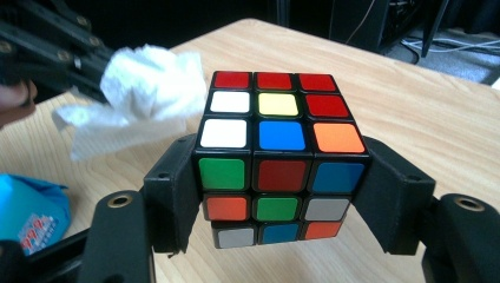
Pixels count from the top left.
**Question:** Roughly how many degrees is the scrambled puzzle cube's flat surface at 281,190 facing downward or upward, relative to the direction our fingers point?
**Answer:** 23° down

